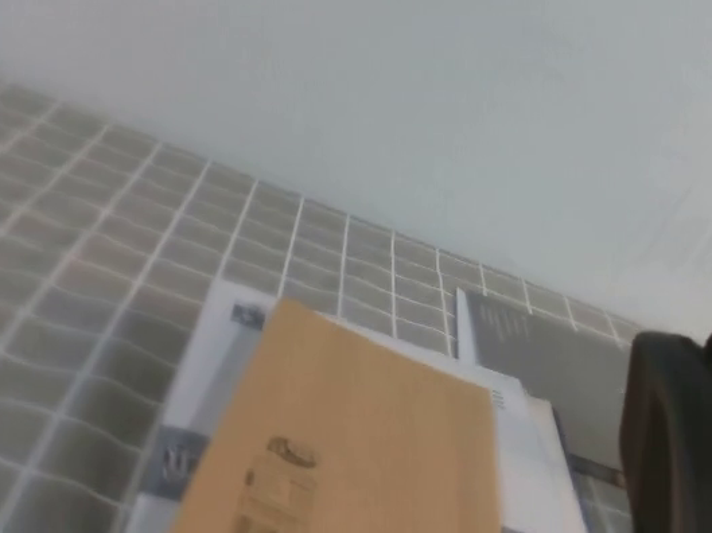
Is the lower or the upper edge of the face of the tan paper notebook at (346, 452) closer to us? Lower.
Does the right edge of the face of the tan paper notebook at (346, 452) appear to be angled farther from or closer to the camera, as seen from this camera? Farther.
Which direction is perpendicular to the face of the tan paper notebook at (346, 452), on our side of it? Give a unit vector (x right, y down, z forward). (0.40, -0.81, -0.43)
